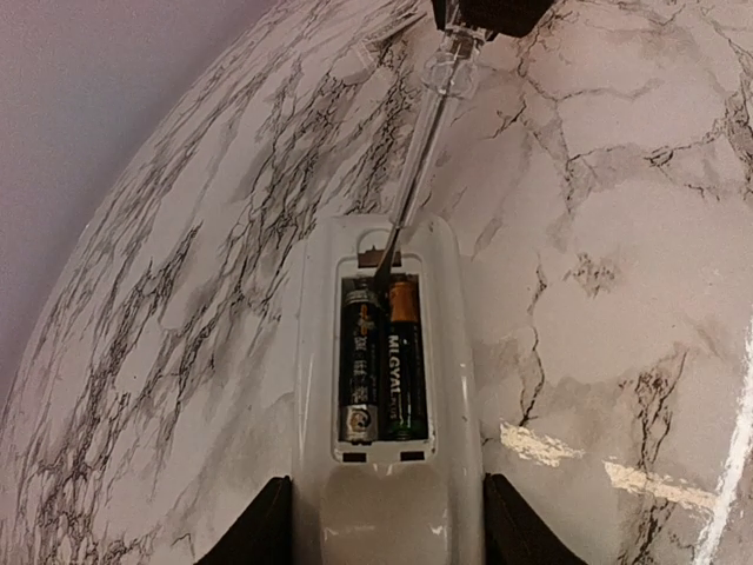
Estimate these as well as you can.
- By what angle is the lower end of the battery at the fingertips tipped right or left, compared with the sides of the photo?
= right by 2 degrees
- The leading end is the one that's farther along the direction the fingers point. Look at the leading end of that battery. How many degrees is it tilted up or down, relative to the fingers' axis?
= up by 34 degrees
